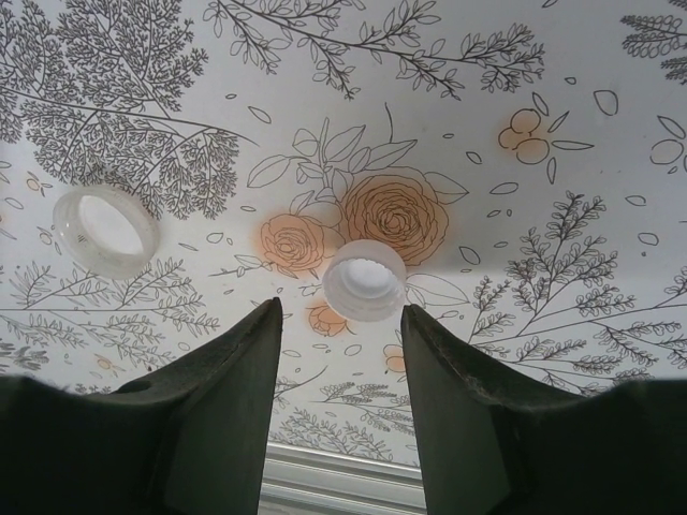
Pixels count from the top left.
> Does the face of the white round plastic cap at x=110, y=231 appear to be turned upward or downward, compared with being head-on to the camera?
downward
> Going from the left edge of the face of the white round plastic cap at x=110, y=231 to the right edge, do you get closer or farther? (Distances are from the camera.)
closer
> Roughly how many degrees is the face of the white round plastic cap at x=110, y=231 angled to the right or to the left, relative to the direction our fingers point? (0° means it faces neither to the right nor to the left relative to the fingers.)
to the left by 10 degrees
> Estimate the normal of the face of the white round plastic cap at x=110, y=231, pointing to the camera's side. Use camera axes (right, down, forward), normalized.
x=-0.17, y=0.51, z=-0.84
